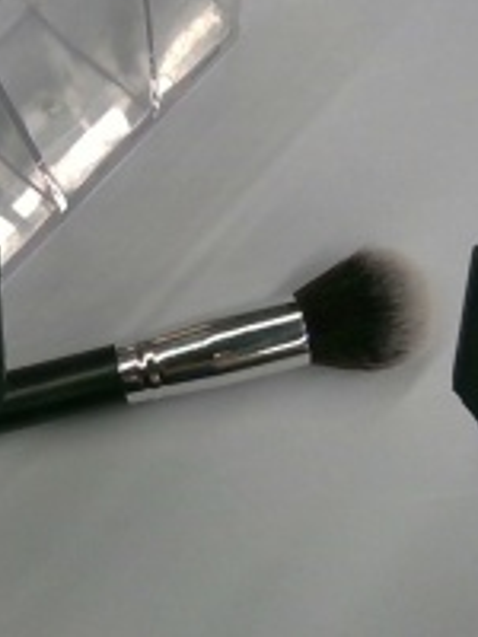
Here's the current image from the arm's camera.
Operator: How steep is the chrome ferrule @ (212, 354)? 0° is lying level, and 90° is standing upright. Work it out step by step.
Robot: Ends: right (306, 331); left (120, 377)
Axis, left to right (right, down, forward): x=0.97, y=-0.25, z=0.05
Up: x=0.08, y=-0.16, z=-0.98
Result: 4 degrees
